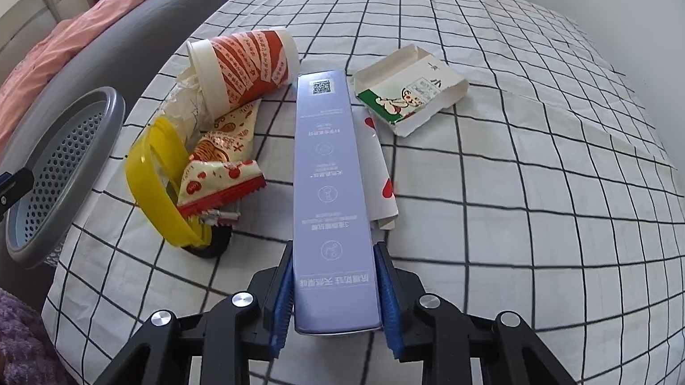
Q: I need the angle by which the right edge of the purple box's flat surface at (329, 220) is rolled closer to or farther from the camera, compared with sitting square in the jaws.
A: Closer by 3°
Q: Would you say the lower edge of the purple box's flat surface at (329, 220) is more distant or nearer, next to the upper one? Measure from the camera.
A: Nearer
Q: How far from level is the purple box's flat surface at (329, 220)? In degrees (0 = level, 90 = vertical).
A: 2°
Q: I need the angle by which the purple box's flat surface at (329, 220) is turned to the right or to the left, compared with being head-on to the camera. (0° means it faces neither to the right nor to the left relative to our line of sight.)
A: Left by 4°
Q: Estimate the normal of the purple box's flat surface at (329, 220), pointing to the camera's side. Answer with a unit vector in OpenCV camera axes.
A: [-0.02, -0.50, -0.87]
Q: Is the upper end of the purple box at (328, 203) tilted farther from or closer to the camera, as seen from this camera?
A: Farther
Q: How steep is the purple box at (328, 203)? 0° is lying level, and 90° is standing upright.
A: 0°
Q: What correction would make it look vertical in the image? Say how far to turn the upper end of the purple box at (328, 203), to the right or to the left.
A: Turn it right by 5°
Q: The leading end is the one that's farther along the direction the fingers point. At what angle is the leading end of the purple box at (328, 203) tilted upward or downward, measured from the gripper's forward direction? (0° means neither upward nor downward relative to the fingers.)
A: Up by 42°
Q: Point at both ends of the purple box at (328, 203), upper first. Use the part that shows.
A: (317, 72) and (340, 333)
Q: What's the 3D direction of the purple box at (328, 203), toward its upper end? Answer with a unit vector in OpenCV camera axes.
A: [-0.10, -0.86, 0.50]
